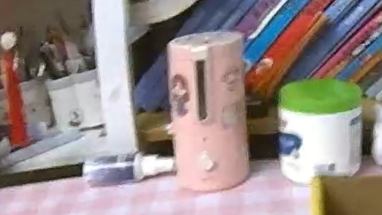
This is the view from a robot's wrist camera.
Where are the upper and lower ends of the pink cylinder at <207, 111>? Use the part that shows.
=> <207, 32> and <211, 191>
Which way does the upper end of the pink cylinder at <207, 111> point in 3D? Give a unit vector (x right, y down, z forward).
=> x=-0.07, y=-0.96, z=-0.27
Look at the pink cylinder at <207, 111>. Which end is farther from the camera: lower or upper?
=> Lower
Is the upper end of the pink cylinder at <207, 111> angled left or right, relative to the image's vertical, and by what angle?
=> 2 deg left
